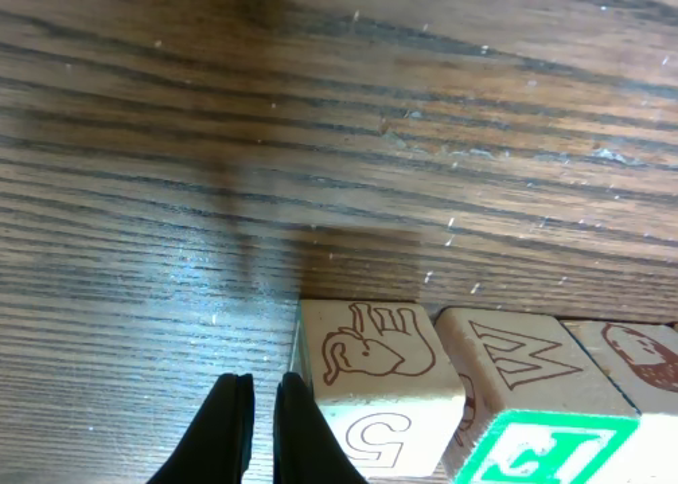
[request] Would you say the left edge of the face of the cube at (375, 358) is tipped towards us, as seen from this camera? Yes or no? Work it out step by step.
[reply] Normal (right, down, forward): (0.14, -0.84, -0.53)
Result: Yes.
